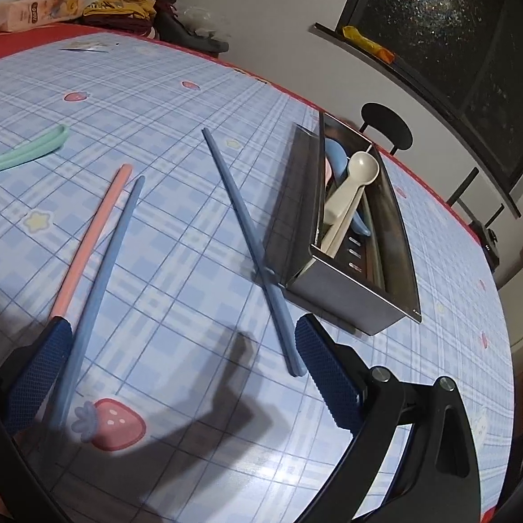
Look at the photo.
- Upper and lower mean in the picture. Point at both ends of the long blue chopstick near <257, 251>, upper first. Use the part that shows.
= <204, 128> and <299, 377>
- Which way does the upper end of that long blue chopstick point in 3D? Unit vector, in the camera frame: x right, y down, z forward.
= (-0.32, -0.83, 0.45)
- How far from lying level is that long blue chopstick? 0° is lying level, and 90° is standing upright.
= 1 degree.
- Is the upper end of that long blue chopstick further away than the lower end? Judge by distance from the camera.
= Yes.
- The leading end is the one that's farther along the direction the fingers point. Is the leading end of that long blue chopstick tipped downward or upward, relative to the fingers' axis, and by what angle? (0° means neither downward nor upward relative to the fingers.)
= Upward by 38 degrees.
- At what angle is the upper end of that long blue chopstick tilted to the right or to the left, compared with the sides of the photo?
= To the left by 21 degrees.
